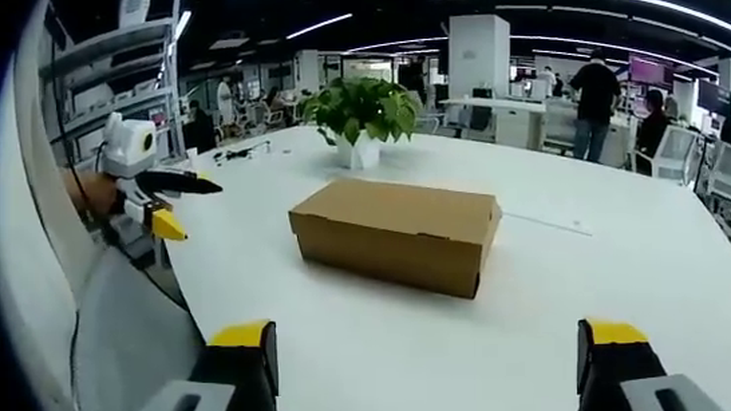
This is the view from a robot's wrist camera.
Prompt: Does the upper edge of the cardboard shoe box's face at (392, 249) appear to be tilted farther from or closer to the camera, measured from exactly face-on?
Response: closer

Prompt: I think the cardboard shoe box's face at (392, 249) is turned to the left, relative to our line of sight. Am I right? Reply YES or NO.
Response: YES

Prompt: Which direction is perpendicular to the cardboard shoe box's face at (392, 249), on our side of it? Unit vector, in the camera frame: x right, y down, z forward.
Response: [-0.48, 0.45, -0.75]

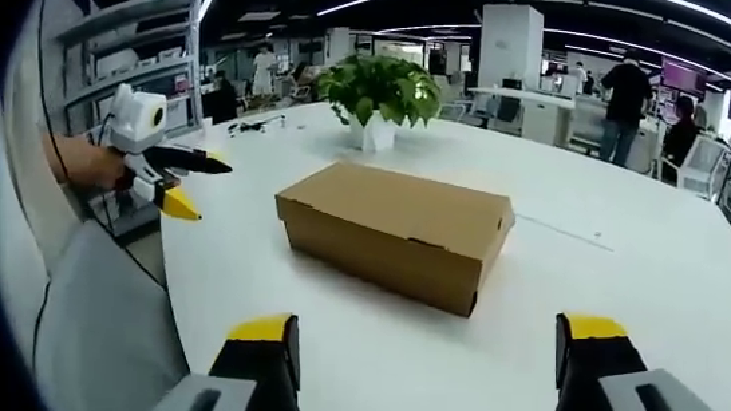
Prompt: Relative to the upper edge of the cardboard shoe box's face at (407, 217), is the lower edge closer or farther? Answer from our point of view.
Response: closer

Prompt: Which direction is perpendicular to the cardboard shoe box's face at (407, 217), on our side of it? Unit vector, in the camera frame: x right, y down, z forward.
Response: [-0.06, -0.88, -0.47]

